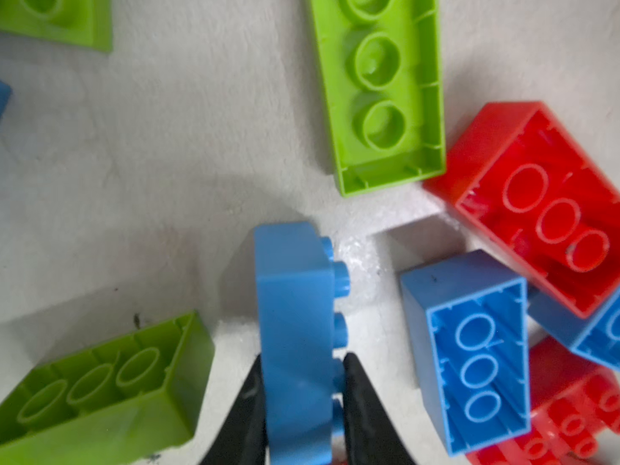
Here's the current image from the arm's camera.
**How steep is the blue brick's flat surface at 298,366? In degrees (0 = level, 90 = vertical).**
2°

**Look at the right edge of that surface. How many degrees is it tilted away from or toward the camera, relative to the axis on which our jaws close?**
away by 5°

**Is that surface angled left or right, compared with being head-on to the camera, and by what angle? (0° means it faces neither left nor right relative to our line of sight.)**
right by 6°

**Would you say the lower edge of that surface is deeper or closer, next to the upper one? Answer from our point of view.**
deeper

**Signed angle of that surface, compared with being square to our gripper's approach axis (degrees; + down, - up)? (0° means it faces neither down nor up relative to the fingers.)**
-11

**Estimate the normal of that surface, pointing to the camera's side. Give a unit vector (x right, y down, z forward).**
x=0.11, y=0.36, z=-0.92

